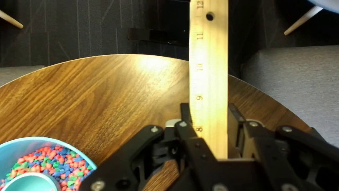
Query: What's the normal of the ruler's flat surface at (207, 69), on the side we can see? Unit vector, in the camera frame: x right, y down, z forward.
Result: (0.01, 0.00, -1.00)
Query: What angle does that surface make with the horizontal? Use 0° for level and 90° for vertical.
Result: 4 degrees
